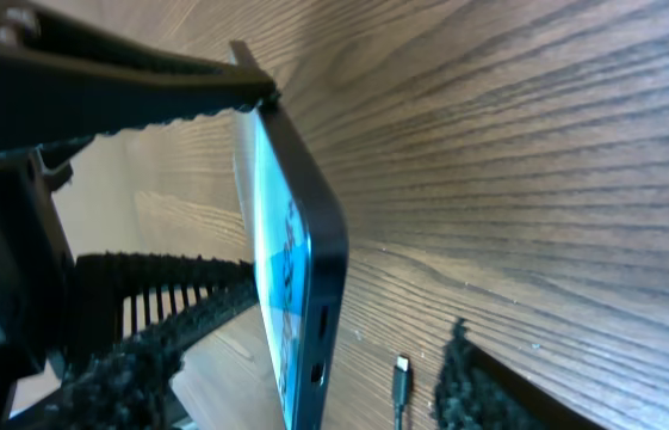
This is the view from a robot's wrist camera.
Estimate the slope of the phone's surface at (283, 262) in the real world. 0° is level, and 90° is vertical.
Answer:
21 degrees
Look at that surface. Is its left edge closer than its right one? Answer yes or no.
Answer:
No
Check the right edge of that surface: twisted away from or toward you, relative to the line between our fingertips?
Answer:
Toward me
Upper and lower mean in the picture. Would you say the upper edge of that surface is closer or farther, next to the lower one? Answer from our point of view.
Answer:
Closer
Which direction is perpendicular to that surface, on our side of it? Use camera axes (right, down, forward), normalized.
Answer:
[-0.94, 0.09, -0.32]
